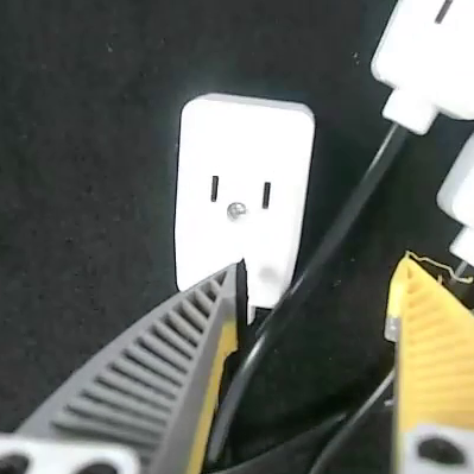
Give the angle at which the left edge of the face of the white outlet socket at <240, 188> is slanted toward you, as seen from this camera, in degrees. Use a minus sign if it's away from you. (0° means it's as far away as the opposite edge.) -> -7
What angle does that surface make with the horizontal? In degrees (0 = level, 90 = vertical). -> 7°
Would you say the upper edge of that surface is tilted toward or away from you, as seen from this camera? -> toward
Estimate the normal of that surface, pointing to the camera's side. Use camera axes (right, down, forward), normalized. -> (-0.13, 0.25, -0.96)
